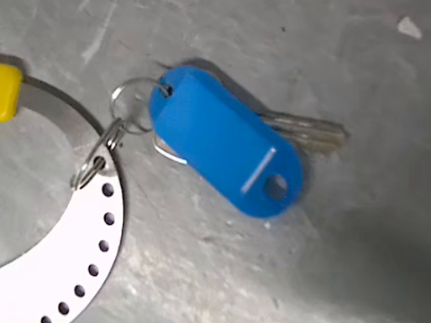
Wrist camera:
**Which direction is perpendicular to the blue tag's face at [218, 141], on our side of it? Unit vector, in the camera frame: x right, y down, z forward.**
(-0.30, 0.13, -0.95)

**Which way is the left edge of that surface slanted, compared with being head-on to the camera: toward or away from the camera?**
away from the camera

